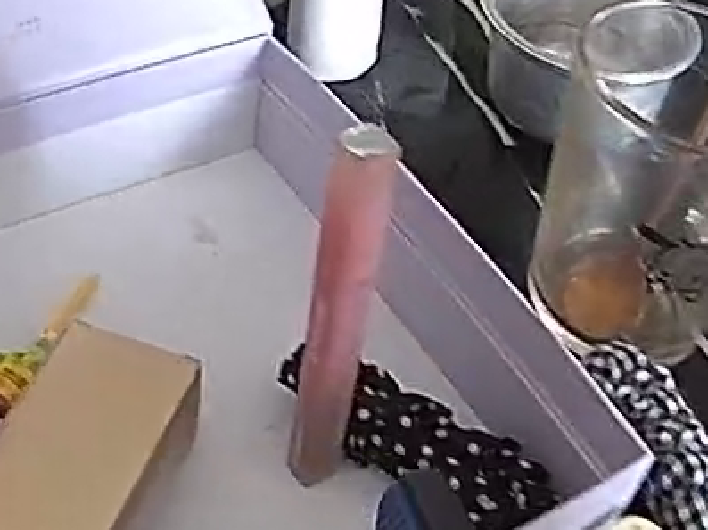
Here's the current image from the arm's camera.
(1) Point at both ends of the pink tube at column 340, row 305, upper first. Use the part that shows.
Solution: column 370, row 126 and column 306, row 484
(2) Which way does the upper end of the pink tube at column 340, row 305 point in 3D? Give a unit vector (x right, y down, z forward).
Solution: [0.12, -0.70, -0.71]
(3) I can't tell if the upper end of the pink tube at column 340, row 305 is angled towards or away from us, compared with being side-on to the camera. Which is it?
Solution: Towards
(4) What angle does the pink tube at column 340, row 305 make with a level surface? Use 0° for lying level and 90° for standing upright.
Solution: 89 deg
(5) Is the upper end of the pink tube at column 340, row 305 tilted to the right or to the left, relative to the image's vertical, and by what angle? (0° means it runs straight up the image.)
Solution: 10 deg right
